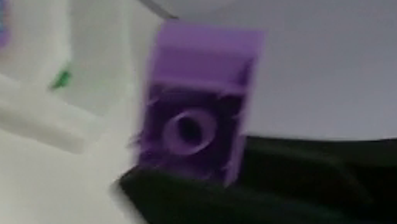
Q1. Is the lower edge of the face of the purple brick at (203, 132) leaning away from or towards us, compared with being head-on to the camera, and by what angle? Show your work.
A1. Normal (right, down, forward): x=-0.05, y=0.17, z=-0.98
Result: Away from us by 11 deg.

